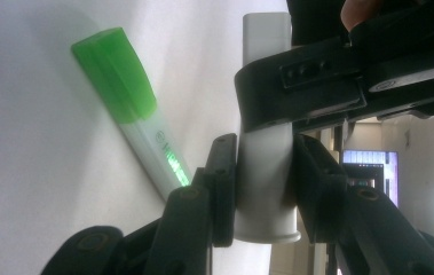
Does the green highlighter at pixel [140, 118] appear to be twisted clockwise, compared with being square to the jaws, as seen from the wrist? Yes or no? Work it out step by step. Ends: lower [178, 192]; upper [97, 33]
Axis, upper to lower (right, down, forward): (0.24, 0.78, 0.57)
Fingers: (0.09, -0.31, 0.95)
Result: no
